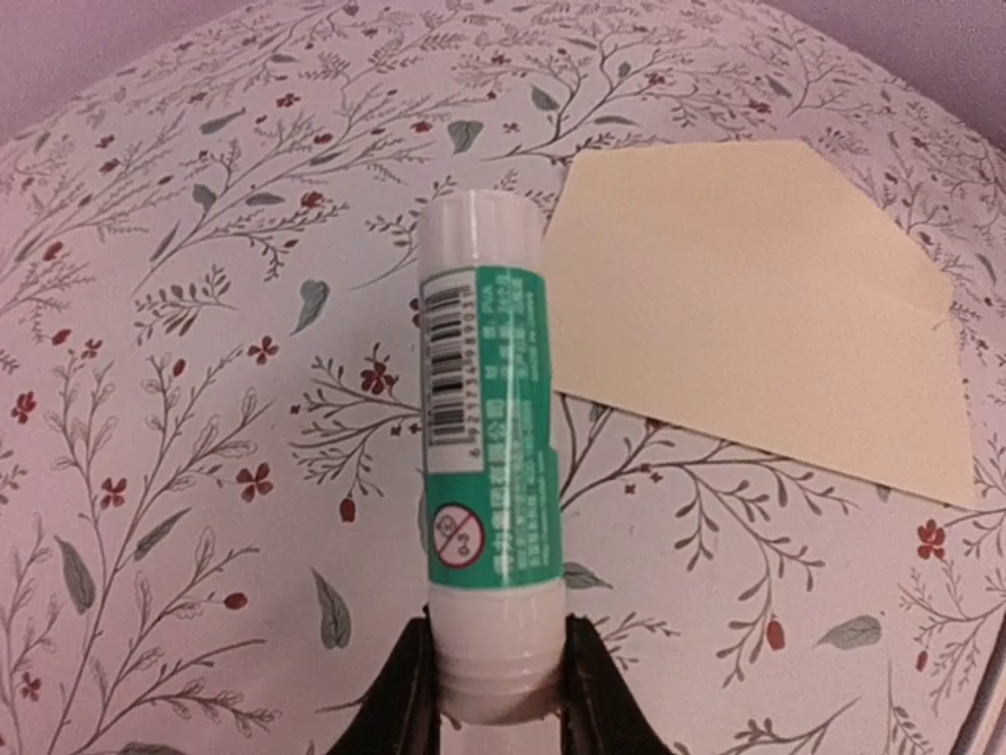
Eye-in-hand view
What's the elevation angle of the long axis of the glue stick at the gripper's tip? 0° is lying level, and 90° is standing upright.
20°

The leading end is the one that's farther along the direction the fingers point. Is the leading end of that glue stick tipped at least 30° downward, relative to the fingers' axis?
No

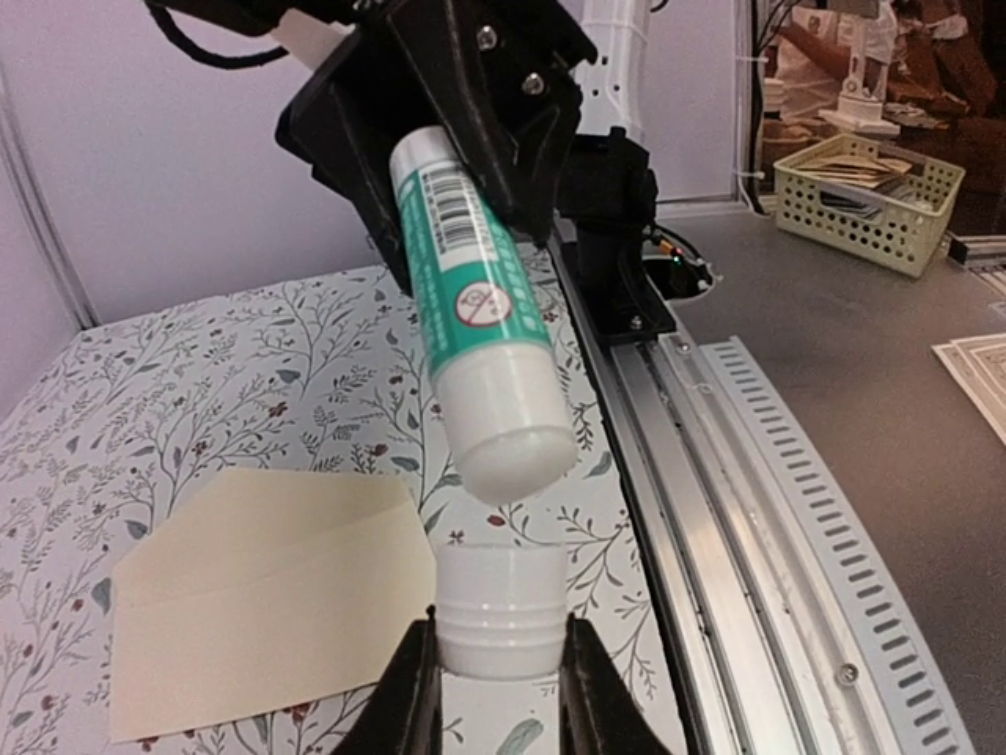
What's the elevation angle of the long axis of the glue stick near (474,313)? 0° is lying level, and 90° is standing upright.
25°

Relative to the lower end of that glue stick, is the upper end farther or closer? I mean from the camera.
Farther

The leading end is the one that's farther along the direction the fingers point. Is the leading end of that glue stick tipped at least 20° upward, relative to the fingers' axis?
Yes

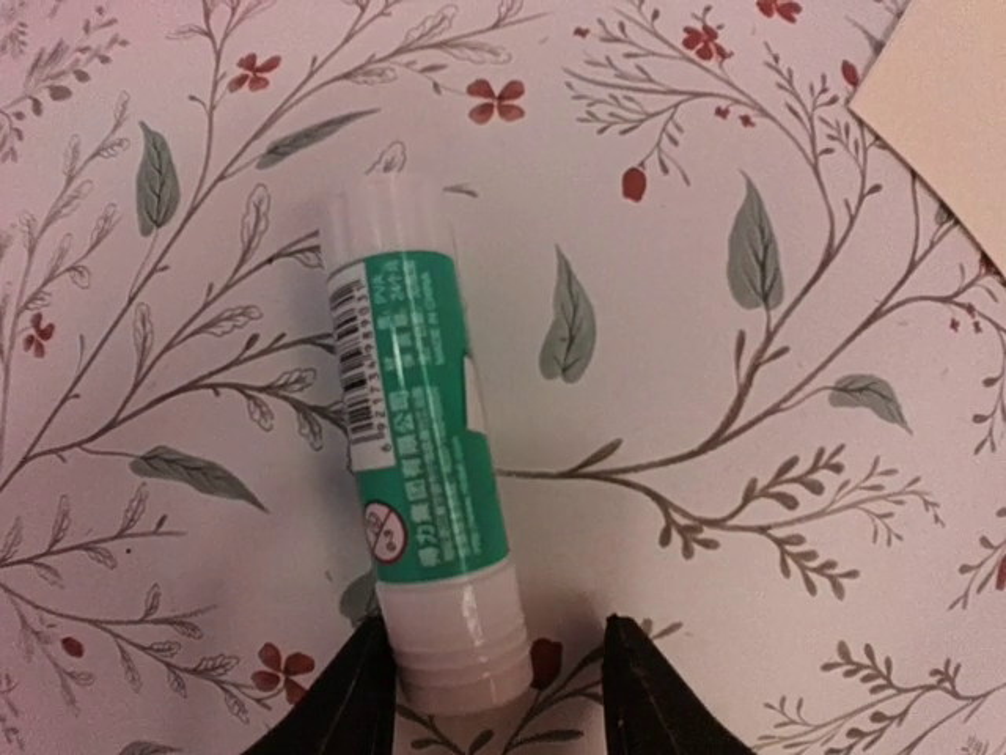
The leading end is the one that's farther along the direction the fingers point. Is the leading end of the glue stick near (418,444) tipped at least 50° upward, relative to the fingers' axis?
Yes

